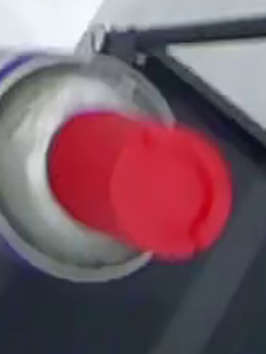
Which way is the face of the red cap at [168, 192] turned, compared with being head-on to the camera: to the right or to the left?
Right
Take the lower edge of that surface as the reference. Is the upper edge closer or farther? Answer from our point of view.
Closer
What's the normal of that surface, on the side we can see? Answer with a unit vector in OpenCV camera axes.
[0.53, 0.14, -0.84]
